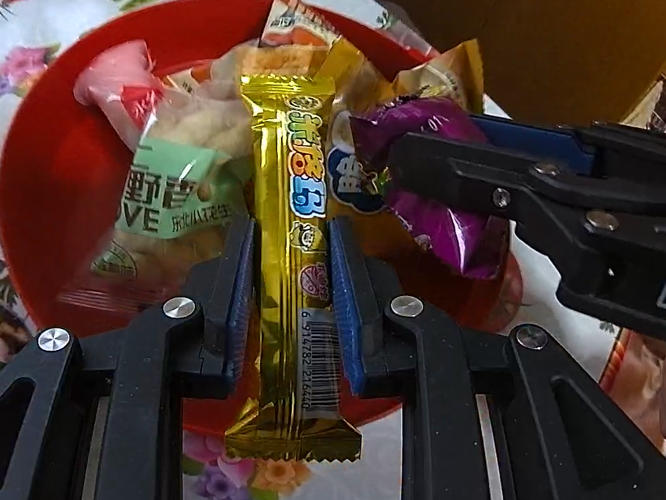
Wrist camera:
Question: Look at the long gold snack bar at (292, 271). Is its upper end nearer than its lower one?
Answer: No.

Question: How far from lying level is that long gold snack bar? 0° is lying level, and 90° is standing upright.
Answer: 8 deg.

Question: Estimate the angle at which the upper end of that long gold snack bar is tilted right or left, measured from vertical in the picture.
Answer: 2 deg left.

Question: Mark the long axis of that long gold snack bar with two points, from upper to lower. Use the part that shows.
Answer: (286, 75) and (299, 463)

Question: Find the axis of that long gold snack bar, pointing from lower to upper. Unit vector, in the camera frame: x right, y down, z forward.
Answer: [-0.07, -0.96, 0.27]

